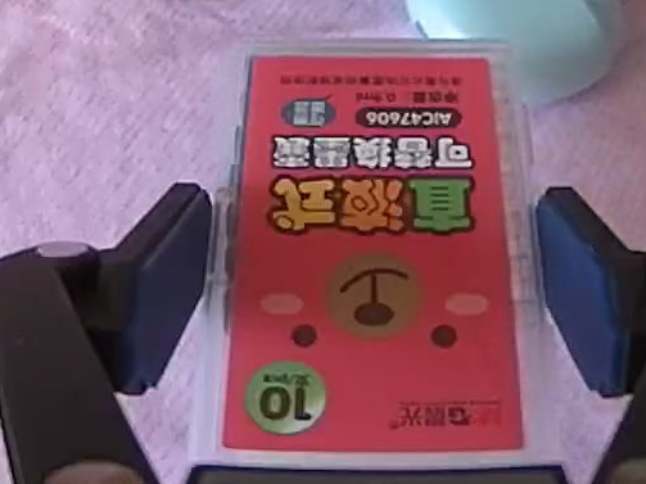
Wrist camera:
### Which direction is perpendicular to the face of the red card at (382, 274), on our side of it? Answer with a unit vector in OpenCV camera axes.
x=-0.05, y=-0.47, z=-0.88

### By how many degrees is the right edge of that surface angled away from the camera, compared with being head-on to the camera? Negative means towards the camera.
0

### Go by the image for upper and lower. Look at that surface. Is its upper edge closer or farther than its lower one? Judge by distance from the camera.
farther

